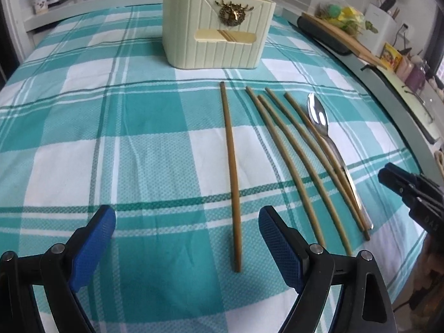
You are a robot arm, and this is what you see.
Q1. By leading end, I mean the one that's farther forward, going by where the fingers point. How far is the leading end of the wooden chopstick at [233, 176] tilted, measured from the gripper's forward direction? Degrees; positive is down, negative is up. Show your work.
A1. Ends: upper [221, 81]; lower [238, 272]
Axis, lower to upper (right, down, forward): [-0.05, -0.85, 0.52]
Fingers: [-0.18, -0.33, 0.93]
Result: -39

